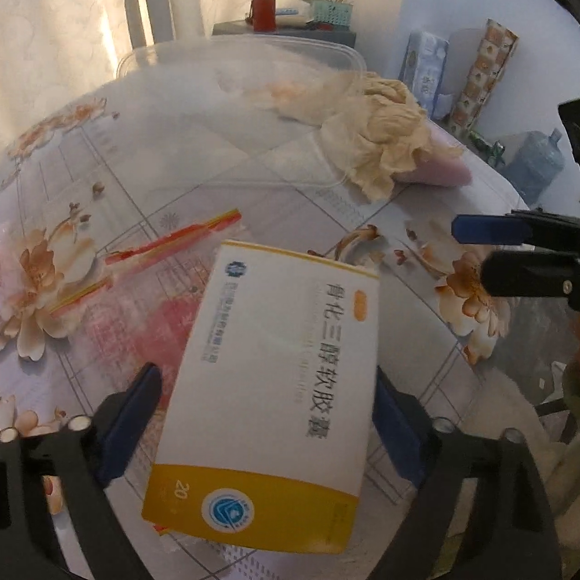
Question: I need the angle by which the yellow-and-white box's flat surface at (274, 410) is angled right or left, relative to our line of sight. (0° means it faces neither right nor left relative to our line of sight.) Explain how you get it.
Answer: Normal (right, down, forward): x=0.12, y=-0.51, z=-0.85
Result: right by 4°

